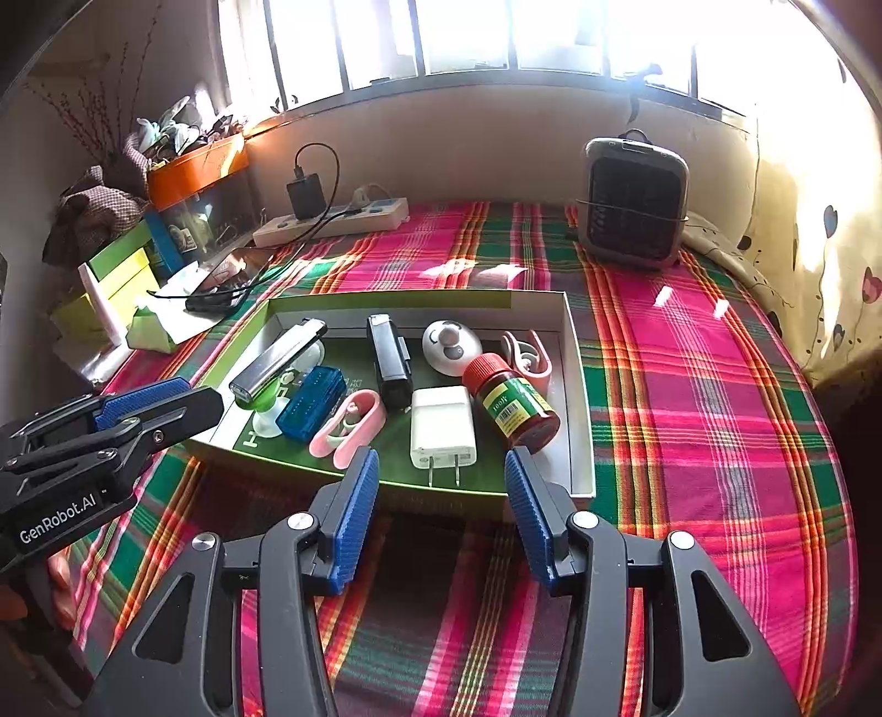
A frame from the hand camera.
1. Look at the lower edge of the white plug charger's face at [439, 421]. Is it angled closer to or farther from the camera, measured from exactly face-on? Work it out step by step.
Normal (right, down, forward): (-0.08, -0.70, -0.71)
Result: Closer.
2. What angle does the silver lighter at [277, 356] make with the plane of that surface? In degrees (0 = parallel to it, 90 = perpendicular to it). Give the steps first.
Ends: right [321, 318]; left [235, 396]
Axis, left to right (right, down, forward): (0.40, -0.59, 0.70)
Other normal: (-0.08, -0.70, -0.71)
Result: 7 degrees.
